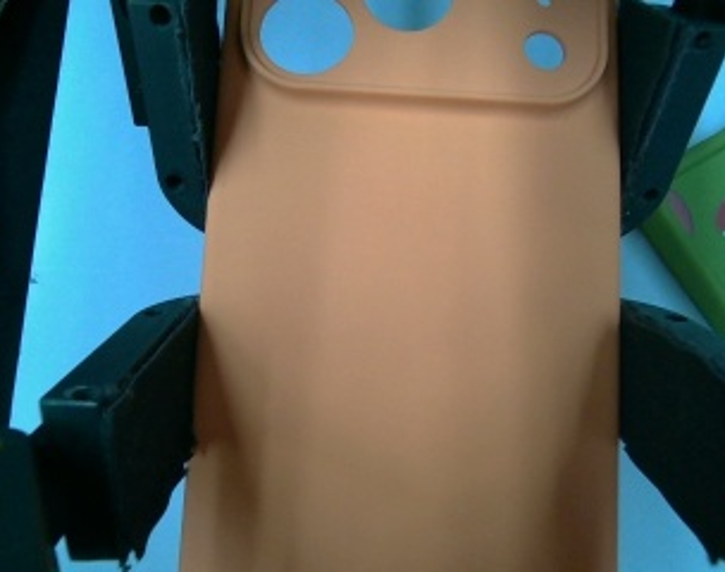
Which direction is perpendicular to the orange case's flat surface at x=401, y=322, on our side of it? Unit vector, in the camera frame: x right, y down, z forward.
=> (0.05, -0.13, -0.99)
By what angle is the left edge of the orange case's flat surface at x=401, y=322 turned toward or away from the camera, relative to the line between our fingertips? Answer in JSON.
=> {"direction": "toward", "degrees": 1}
